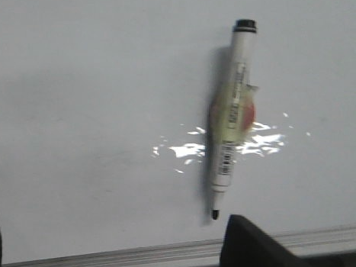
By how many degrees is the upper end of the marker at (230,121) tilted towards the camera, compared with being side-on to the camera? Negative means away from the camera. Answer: 5
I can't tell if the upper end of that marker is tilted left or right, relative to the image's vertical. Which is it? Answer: right
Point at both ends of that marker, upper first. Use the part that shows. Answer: (247,19) and (214,219)
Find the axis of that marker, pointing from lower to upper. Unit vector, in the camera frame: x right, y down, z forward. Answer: (0.14, -0.98, -0.13)
